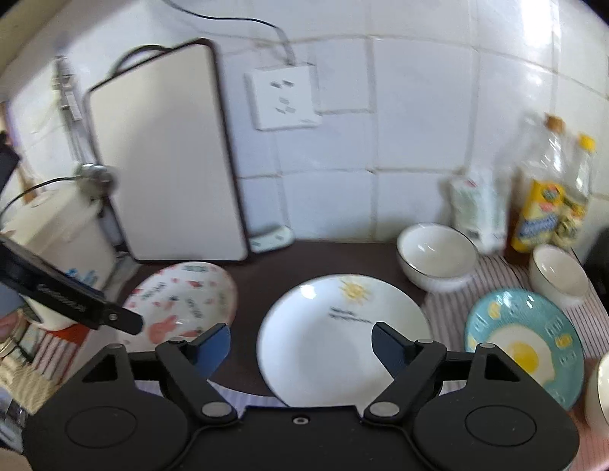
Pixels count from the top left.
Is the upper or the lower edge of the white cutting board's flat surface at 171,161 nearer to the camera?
upper
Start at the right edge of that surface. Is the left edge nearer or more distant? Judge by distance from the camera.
more distant
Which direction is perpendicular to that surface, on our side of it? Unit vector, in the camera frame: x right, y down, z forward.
[-0.14, 0.46, -0.88]
